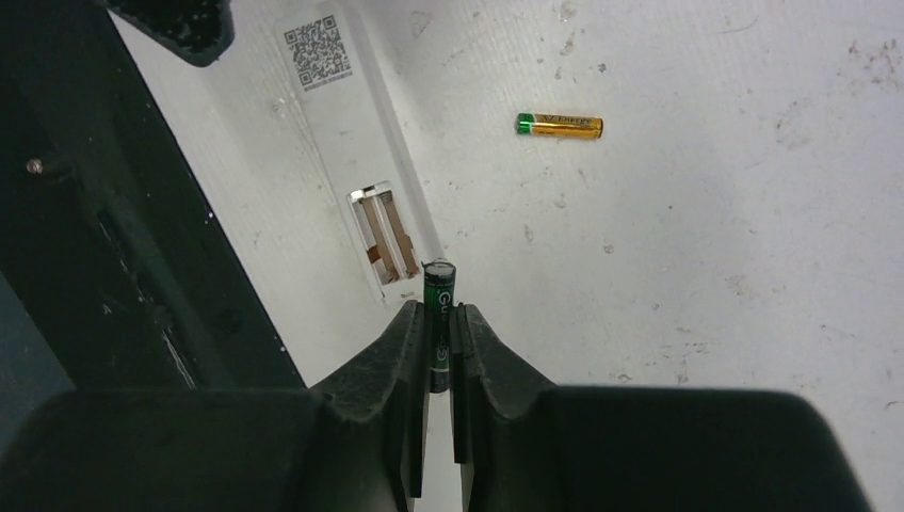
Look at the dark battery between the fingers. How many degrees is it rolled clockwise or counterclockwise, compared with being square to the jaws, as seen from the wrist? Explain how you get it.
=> Ends: upper (439, 259); lower (438, 393)
Axis, lower to upper (right, down, forward): [0.01, -0.97, -0.23]
Fingers: [-0.01, -0.77, 0.64]
Result: Clockwise by 1 degree
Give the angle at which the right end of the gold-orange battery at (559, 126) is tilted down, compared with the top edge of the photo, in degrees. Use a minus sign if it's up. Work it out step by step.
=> Ends: right (603, 128); left (516, 123)
Result: 3
